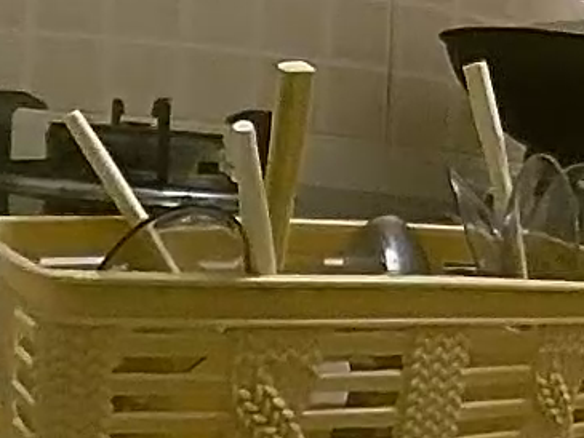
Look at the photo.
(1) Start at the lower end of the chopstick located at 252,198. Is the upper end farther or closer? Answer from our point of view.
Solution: closer
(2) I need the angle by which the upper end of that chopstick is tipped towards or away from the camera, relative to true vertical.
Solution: 15 degrees towards
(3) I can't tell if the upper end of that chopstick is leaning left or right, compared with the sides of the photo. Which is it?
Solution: left
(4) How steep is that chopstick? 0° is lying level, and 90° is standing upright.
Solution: 69 degrees
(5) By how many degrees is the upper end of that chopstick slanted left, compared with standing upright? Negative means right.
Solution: 14
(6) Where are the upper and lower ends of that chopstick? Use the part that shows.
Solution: 236,120 and 267,276
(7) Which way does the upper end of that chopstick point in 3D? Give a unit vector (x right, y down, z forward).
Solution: x=-0.14, y=-0.91, z=-0.39
